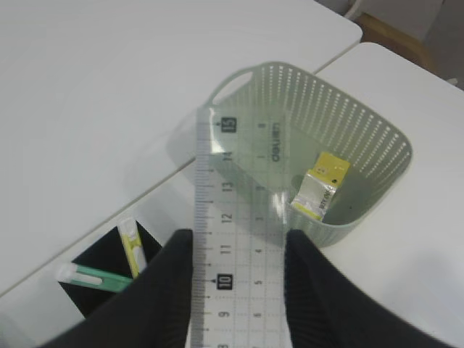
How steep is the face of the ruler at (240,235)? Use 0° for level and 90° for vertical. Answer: 30°
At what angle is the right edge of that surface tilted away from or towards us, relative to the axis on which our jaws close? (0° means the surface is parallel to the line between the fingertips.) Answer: 1° away from us
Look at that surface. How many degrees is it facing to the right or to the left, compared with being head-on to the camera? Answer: 2° to the right
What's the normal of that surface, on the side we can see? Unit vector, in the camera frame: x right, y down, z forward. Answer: x=0.01, y=-0.04, z=-1.00
